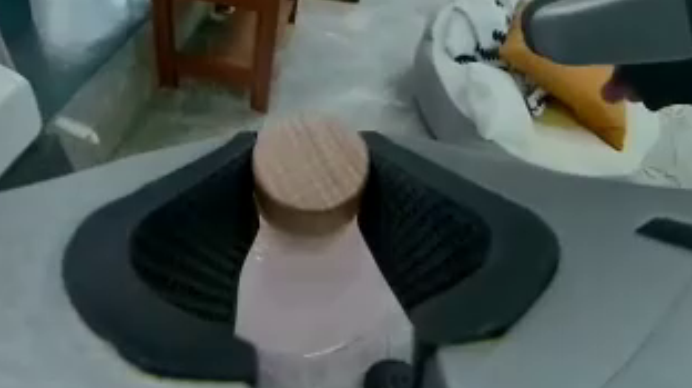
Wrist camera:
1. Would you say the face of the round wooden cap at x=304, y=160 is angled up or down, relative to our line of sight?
Up.
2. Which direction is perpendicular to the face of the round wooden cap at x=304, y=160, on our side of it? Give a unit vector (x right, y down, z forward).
[0.15, -0.37, -0.92]
